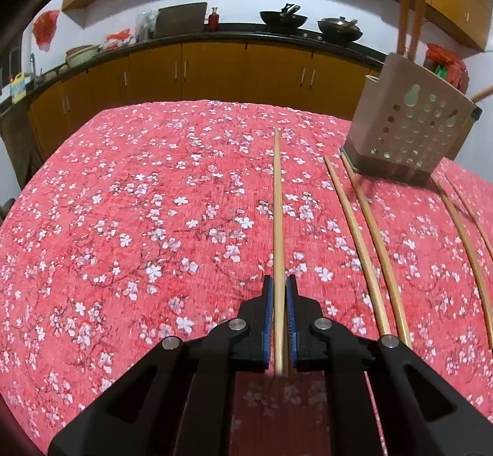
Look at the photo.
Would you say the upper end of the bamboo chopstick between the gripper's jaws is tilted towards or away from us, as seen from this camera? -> away from us
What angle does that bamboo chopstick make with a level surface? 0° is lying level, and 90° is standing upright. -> 2°
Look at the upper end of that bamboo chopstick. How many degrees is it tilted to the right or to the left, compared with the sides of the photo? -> 1° to the left
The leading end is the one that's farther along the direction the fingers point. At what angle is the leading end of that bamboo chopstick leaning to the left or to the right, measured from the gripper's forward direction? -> 1° to the left
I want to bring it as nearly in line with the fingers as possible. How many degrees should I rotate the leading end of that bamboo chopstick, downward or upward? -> turn it 33° downward
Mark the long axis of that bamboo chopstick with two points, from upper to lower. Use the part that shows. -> [276, 127] and [281, 376]
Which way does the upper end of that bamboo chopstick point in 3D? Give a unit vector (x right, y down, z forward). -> [0.08, -0.75, 0.65]
